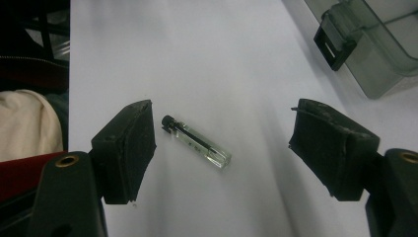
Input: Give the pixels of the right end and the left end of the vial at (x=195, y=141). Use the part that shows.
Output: (x=228, y=162) and (x=163, y=119)
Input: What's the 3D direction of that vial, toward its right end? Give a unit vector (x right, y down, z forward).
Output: [0.82, 0.50, -0.30]
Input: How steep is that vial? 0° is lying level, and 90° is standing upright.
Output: 6 degrees
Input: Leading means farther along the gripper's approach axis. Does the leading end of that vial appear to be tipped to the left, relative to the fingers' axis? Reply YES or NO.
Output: YES
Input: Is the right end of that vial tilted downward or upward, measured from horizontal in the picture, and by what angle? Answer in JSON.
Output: {"direction": "down", "degrees": 34}
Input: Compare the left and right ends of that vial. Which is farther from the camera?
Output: The left end
